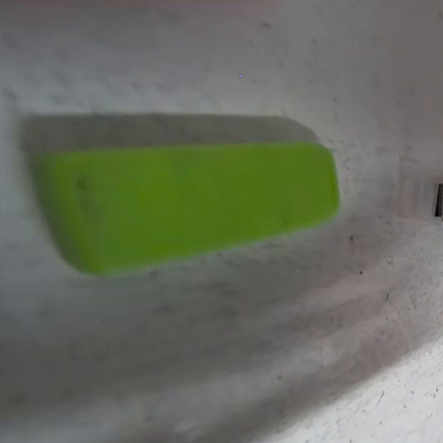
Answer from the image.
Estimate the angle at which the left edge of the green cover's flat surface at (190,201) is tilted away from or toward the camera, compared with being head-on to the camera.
toward the camera by 31°

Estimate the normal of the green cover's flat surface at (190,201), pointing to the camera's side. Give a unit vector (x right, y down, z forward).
[0.56, 0.03, -0.83]

